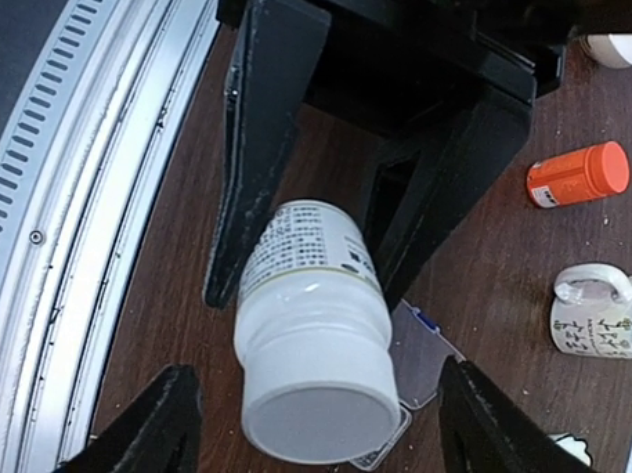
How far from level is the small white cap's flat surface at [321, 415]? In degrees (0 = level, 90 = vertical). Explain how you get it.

Normal (right, down, forward): [0.04, 0.51, -0.86]
Up: [0.38, -0.05, -0.92]
Result: 38°

